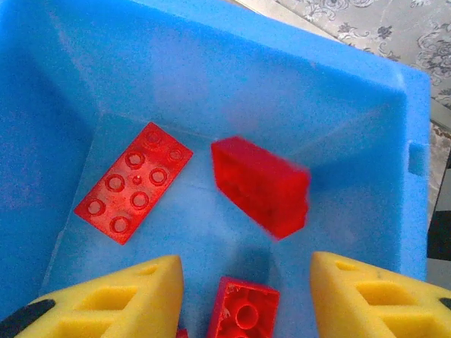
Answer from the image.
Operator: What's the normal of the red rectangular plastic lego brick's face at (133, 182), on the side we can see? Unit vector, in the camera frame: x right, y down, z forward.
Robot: x=0.20, y=-0.11, z=-0.97
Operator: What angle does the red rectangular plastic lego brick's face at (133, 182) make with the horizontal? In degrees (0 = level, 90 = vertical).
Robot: 3°
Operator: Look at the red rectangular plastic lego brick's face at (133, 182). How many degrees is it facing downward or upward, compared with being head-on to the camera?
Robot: 4° upward
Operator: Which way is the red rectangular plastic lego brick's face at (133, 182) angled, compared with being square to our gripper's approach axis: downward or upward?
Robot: Upward
